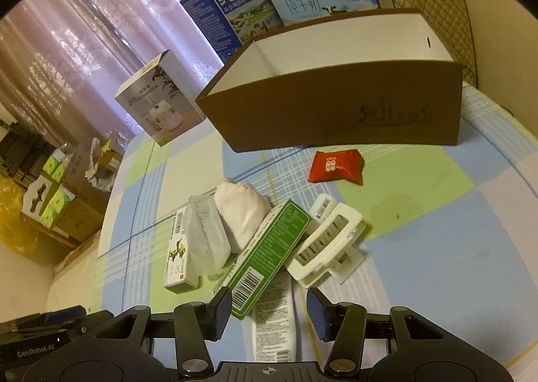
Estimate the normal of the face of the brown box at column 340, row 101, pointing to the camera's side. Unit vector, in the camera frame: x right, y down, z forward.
[-0.28, 0.82, -0.49]

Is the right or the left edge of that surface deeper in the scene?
left

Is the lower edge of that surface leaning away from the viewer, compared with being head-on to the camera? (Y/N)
Y

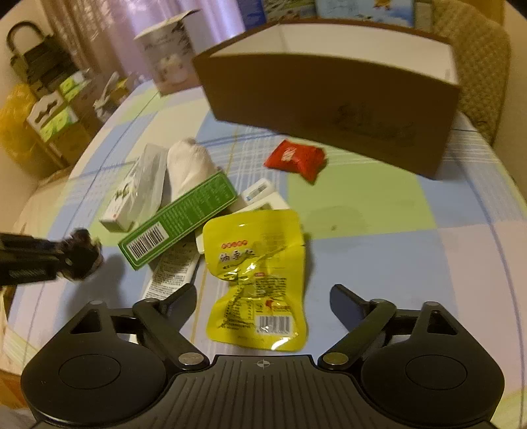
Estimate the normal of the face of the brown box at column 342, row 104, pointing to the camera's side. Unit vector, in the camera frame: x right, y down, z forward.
[-0.55, 0.74, -0.38]

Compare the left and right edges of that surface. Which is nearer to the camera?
right

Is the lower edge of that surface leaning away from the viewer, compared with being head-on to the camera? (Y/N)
Y

